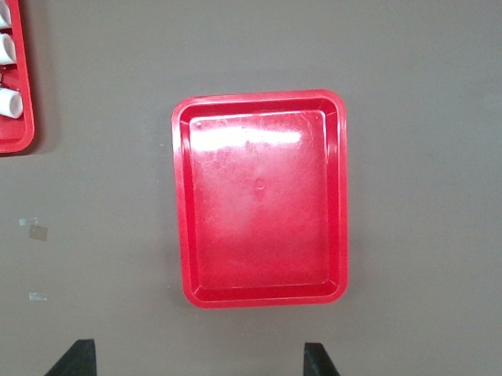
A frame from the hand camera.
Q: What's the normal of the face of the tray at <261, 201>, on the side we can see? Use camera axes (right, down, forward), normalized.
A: (0.04, 0.04, -1.00)
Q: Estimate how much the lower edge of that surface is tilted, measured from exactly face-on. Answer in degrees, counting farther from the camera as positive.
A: 4
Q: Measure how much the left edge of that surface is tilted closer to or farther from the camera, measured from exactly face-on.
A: 4 deg closer to the camera
